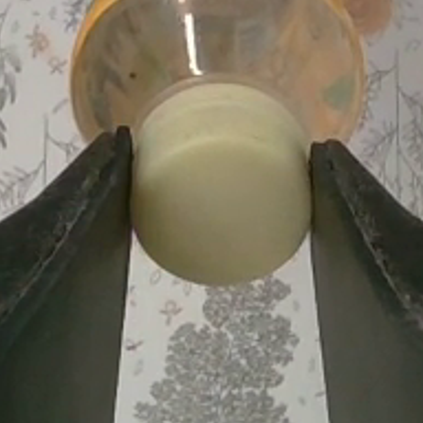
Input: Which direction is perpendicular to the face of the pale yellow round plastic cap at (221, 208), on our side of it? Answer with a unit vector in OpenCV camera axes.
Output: x=0.06, y=0.40, z=-0.92
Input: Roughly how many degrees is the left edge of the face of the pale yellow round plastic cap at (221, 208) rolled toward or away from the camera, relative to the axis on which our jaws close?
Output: toward by 5°
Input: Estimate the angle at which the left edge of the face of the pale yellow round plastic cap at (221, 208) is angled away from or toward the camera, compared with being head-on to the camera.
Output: toward by 4°
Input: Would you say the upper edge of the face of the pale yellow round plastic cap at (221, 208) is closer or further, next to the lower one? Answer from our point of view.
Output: closer
